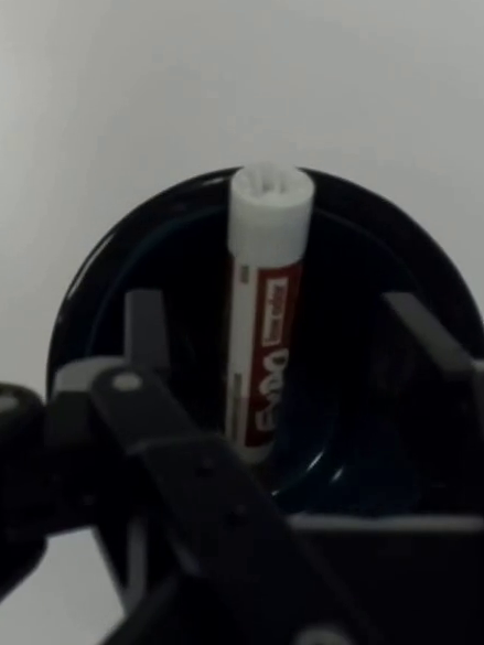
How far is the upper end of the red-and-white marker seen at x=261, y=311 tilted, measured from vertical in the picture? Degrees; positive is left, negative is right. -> -8
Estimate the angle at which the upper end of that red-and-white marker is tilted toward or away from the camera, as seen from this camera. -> 39° toward
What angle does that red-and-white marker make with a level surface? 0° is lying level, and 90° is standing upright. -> 44°
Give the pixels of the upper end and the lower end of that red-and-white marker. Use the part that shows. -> x=281, y=164 and x=240, y=461
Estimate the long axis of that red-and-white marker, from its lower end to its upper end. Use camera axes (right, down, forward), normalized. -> [0.10, -0.77, -0.63]
